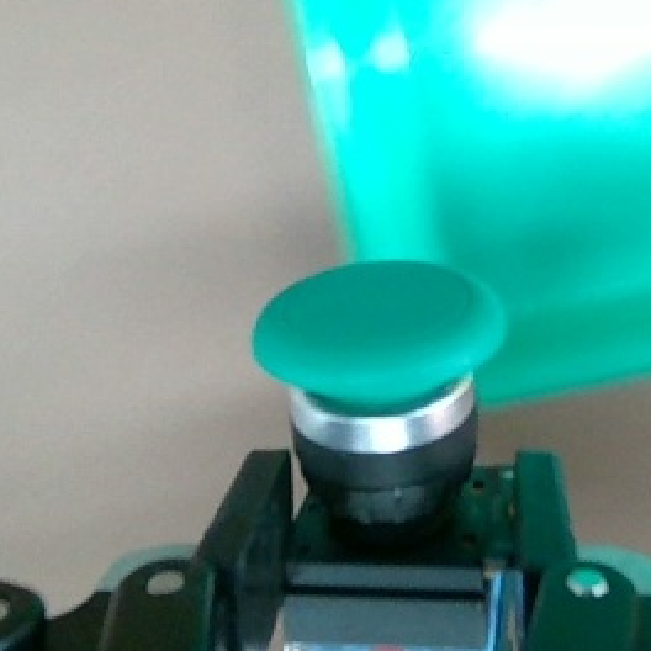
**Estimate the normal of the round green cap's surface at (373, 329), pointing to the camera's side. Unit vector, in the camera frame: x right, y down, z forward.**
[-0.16, -0.86, -0.48]

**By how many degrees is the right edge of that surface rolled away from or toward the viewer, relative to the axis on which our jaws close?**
toward by 5 degrees

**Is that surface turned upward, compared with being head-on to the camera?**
yes

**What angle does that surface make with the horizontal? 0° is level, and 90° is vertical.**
73 degrees

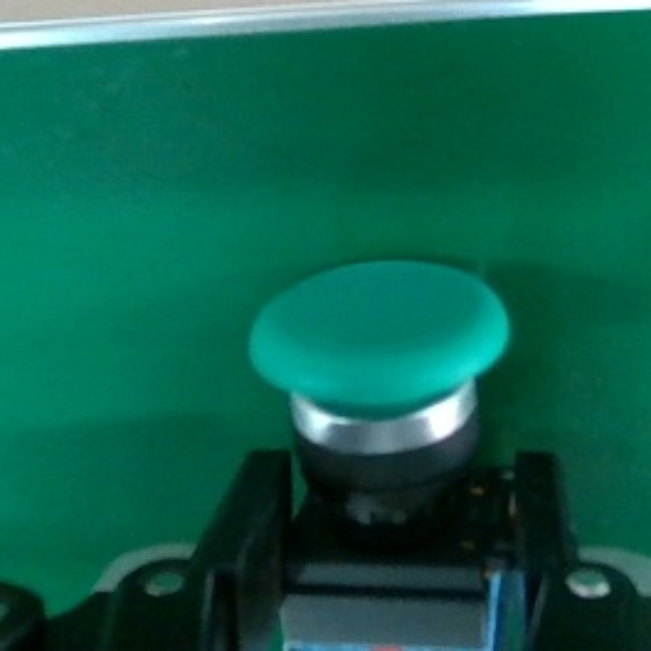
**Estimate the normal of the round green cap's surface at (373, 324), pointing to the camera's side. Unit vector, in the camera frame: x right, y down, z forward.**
[-0.14, -0.77, -0.62]

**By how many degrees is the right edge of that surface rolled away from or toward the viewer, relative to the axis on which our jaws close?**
toward by 3 degrees

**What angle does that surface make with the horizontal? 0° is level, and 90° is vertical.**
75 degrees

